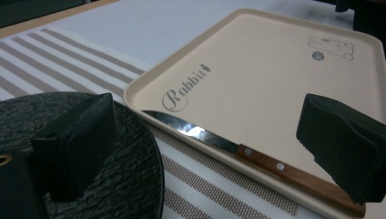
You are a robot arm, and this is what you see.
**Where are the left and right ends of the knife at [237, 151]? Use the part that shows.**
[144, 108] and [365, 209]

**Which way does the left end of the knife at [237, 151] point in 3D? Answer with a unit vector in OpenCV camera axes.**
(-0.87, -0.36, 0.35)

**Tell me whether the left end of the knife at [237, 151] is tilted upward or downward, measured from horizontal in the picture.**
up

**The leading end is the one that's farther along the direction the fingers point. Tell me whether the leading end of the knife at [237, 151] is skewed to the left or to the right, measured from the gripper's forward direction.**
left

